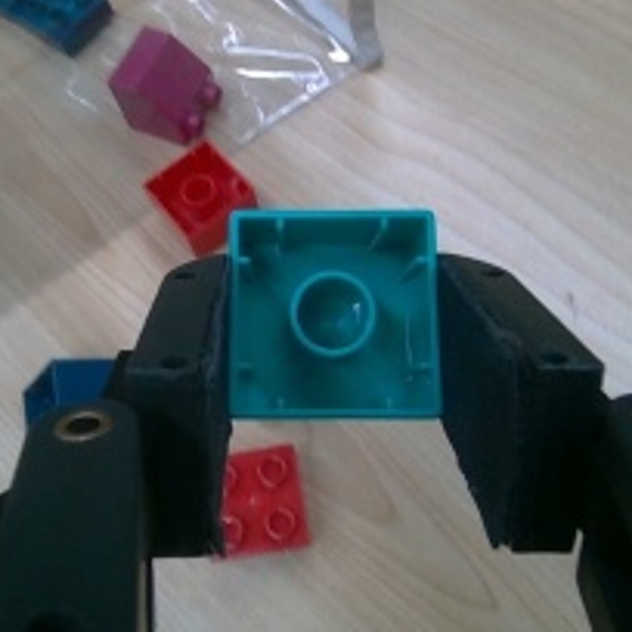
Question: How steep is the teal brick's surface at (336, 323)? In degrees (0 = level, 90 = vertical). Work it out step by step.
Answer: Normal (right, down, forward): x=0.01, y=-0.12, z=-0.99
Up: x=-0.05, y=-0.32, z=-0.94
Result: 12 degrees

